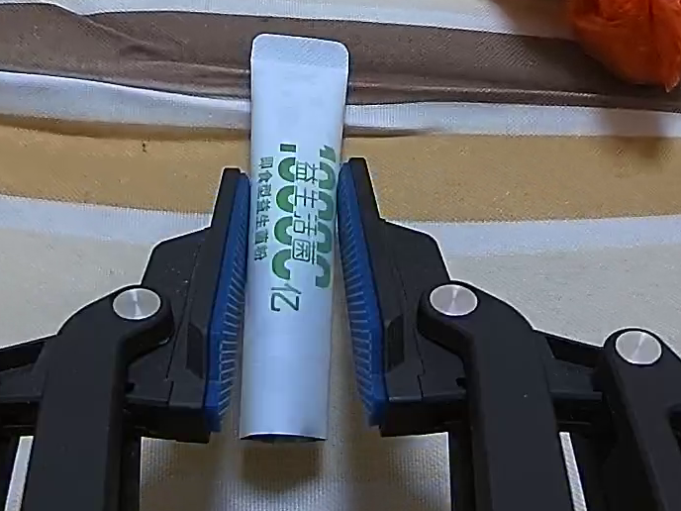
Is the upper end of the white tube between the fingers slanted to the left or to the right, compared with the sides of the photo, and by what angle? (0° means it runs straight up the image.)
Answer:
Right by 2 degrees
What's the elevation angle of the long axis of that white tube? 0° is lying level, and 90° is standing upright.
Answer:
0 degrees
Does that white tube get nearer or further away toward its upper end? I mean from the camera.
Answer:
Further away
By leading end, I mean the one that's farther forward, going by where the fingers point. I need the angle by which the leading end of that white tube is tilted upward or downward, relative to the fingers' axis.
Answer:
Up by 35 degrees
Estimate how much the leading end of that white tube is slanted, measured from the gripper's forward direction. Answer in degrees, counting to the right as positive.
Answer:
3
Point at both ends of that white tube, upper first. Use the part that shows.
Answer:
(x=300, y=36) and (x=284, y=439)
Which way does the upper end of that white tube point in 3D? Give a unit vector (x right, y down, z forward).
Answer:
(0.00, -0.95, 0.33)
